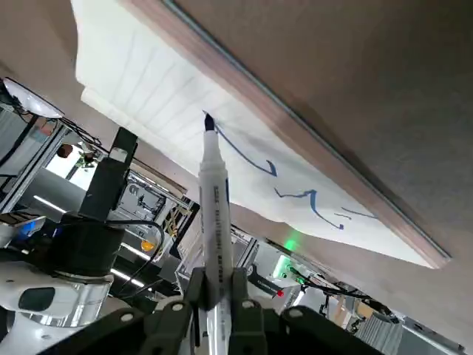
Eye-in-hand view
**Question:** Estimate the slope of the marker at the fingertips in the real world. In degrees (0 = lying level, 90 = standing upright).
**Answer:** 54 degrees.

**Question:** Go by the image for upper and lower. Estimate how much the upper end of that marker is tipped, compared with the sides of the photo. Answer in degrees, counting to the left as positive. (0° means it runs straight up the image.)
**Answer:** 3

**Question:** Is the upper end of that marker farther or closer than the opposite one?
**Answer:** Closer.

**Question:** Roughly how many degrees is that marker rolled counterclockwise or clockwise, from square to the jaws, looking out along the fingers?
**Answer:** CCW by 2 degrees.

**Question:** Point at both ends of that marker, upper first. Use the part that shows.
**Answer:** x=209, y=112 and x=222, y=354

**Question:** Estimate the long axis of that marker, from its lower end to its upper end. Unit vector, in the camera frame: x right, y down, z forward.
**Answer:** x=-0.04, y=-1.00, z=-0.08

